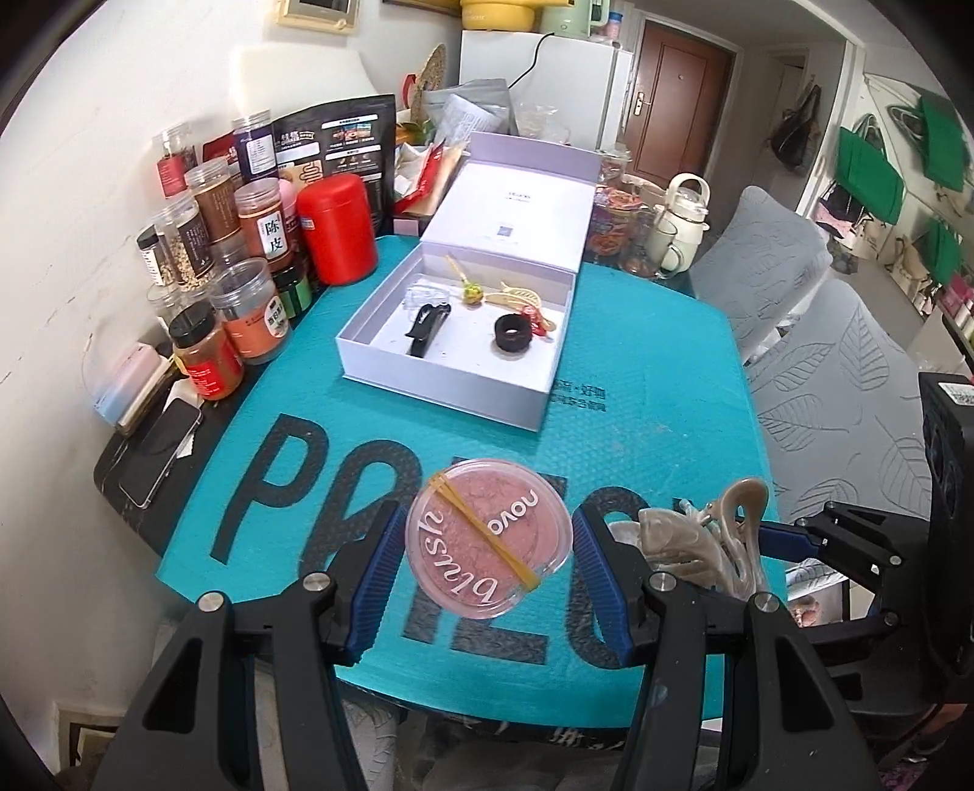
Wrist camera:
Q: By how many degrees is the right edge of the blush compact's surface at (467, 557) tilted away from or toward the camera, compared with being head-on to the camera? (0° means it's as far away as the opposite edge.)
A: 7 degrees away.
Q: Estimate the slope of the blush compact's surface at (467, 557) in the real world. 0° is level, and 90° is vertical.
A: 11 degrees.
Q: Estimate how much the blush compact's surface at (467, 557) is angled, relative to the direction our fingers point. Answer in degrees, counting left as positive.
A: -12
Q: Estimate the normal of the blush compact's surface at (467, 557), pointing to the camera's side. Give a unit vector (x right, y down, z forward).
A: [0.17, -0.50, -0.85]
